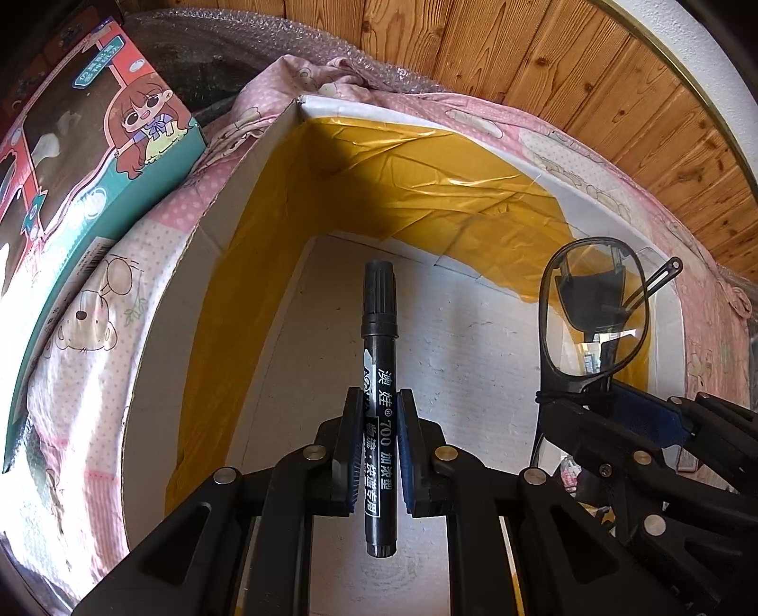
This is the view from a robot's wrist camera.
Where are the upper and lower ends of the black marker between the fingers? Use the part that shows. [378, 261] and [381, 557]
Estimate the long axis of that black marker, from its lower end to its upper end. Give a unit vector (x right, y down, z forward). [-0.01, -0.96, 0.29]
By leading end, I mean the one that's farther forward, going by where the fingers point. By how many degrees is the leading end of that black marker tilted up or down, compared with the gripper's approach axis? 61° up
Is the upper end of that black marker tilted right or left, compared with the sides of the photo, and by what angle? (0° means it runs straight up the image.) 1° left
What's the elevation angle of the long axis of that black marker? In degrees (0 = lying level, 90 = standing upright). 1°
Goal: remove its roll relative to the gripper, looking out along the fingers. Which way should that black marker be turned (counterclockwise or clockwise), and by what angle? Turn it 1° clockwise
